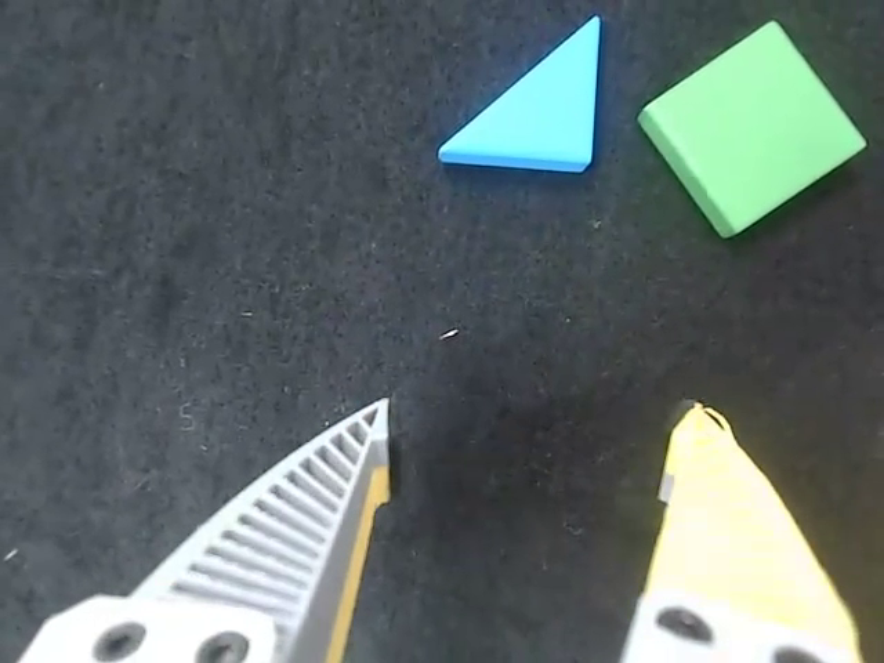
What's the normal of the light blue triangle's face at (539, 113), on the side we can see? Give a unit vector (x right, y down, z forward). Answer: (-0.03, -0.02, -1.00)
